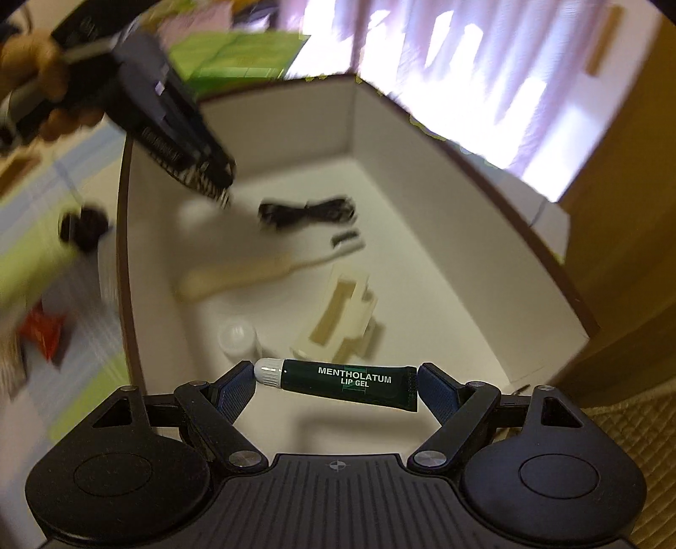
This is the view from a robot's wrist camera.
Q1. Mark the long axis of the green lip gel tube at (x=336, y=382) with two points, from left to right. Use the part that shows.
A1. (x=253, y=369) and (x=419, y=391)

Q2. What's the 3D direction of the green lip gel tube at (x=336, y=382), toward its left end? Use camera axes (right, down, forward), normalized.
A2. [-0.99, -0.14, 0.01]

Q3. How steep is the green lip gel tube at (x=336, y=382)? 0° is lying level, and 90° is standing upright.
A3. 2°

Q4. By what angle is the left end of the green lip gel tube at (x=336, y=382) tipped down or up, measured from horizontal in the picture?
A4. up by 8°

